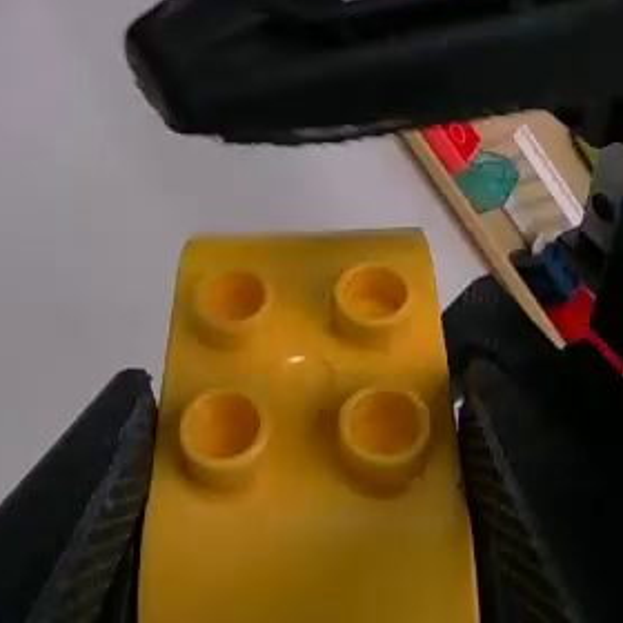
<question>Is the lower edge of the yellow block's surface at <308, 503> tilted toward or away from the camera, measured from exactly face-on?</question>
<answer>Toward the camera</answer>
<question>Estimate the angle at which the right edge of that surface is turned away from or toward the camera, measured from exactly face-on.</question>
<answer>1° away from the camera</answer>
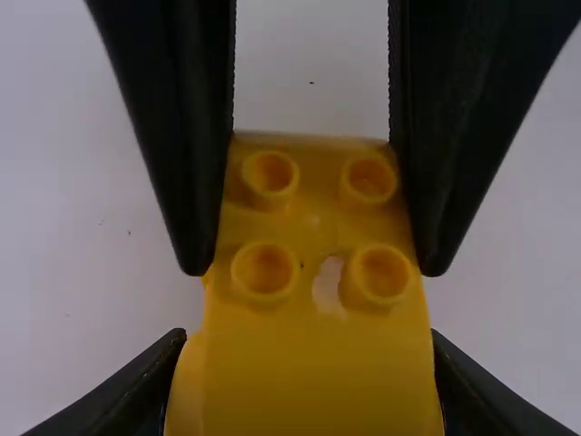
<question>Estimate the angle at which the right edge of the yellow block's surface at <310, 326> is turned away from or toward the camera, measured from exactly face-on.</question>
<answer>7° away from the camera</answer>
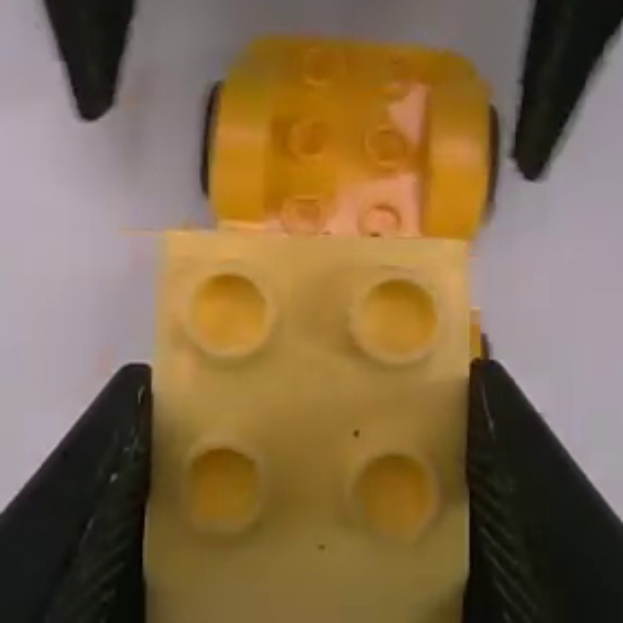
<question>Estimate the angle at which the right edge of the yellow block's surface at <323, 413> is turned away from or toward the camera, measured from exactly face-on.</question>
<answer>1° away from the camera</answer>
